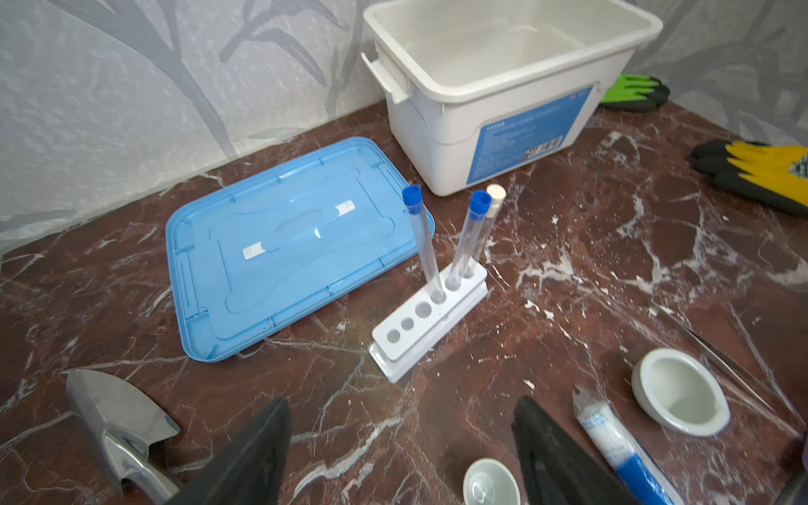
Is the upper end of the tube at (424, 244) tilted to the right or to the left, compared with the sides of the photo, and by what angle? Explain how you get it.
Ends: upper (410, 185); lower (438, 304)
Result: 13 degrees left
